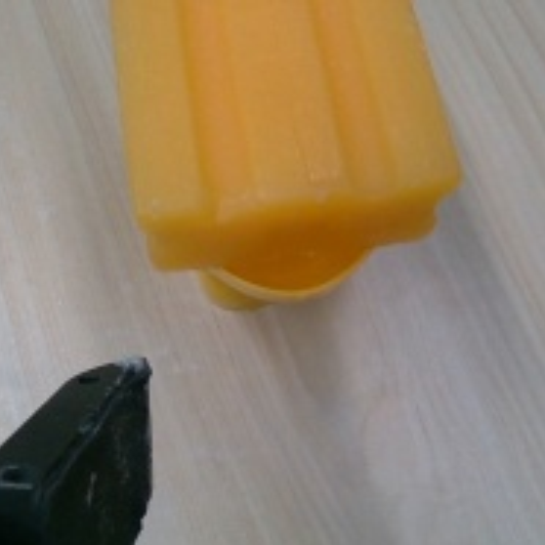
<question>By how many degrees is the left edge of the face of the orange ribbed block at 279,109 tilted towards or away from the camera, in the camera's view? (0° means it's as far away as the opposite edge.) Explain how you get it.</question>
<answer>Normal (right, down, forward): [0.01, -0.38, -0.93]
Result: towards by 2°</answer>
